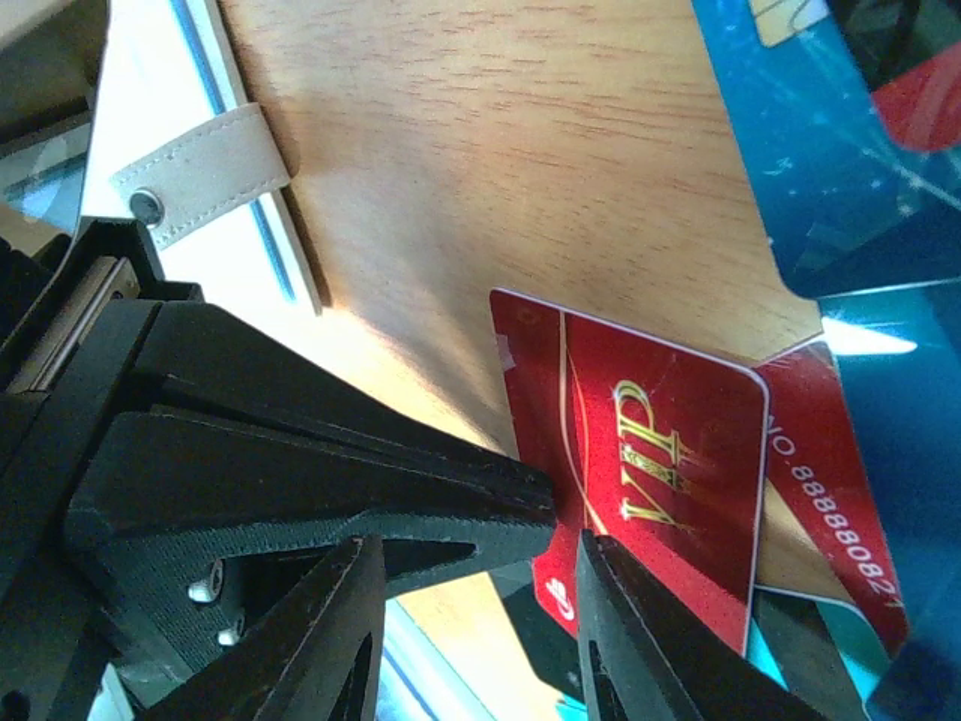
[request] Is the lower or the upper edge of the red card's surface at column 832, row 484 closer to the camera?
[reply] The upper edge
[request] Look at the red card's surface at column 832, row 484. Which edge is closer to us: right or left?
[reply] The right edge
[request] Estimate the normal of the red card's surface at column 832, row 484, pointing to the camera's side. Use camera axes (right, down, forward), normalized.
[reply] x=-0.78, y=0.42, z=-0.45
